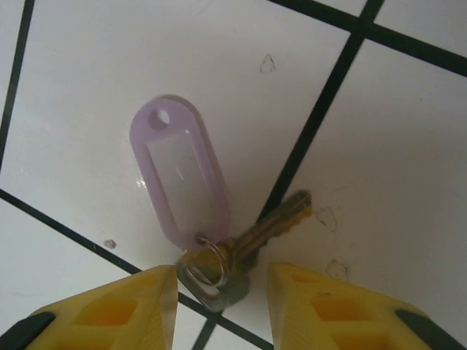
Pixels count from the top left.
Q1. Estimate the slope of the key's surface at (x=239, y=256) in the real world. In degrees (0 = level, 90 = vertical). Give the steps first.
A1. Normal (right, down, forward): (-0.16, 0.25, -0.95)
Up: (-0.21, 0.23, -0.95)
Result: 3 degrees

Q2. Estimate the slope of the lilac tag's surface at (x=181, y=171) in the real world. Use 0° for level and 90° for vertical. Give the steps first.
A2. Normal (right, down, forward): (-0.21, 0.23, -0.95)
Up: (-0.21, 0.23, -0.95)
Result: 0 degrees

